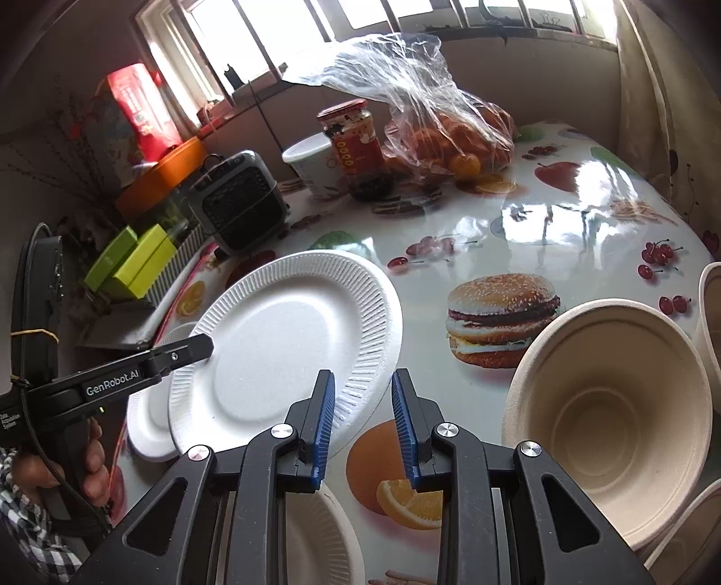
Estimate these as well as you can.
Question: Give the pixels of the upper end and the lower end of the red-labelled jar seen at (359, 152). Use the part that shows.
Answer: (340, 104) and (376, 201)

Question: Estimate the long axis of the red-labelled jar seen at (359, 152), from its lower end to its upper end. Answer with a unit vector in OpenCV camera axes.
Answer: [-0.32, -0.67, -0.67]

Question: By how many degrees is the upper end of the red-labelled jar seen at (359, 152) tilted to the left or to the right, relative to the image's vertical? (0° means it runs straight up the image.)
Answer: left by 21 degrees

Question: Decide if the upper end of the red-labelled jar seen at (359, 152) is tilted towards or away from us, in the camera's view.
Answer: towards

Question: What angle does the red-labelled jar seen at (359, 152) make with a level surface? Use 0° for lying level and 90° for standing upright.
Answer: 88 degrees

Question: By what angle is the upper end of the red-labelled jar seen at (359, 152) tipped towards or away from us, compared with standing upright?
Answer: away by 1 degree

